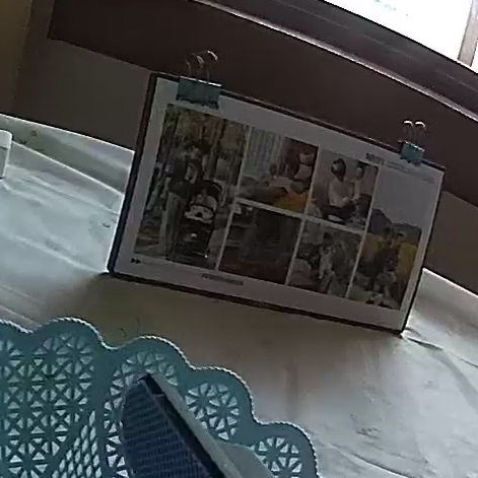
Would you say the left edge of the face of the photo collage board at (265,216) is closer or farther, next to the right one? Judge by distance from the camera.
closer

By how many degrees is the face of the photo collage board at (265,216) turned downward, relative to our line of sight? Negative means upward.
11

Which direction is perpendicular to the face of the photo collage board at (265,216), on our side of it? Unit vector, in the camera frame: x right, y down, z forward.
(0.41, 0.21, -0.89)

